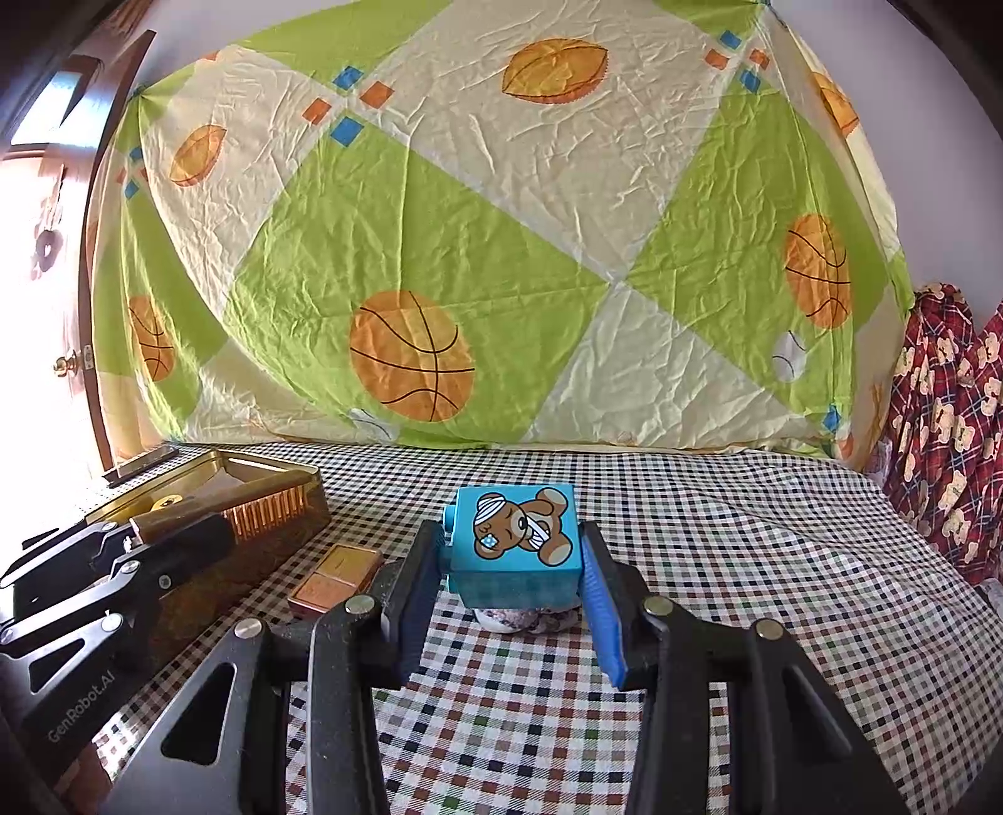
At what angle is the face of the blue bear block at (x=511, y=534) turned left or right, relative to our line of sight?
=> 3 degrees left
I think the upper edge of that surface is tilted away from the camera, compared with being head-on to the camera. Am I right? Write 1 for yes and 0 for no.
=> 1
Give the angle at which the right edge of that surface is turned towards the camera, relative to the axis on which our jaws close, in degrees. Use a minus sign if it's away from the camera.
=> 4
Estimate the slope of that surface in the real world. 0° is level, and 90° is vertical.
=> 26 degrees
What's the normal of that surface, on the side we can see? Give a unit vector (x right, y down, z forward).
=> (-0.07, -0.75, -0.66)
